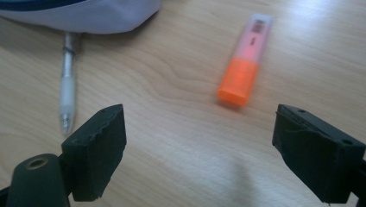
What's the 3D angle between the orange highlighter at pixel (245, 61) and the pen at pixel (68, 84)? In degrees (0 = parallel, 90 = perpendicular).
42°
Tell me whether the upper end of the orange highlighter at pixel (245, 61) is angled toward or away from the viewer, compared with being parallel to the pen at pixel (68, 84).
Away from the viewer
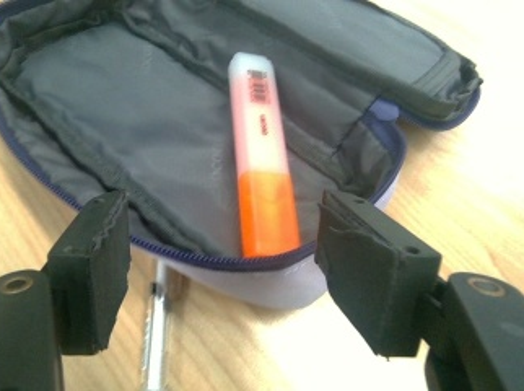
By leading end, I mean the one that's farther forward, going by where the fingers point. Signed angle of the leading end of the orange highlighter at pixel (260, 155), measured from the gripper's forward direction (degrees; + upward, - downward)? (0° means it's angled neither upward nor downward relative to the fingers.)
47
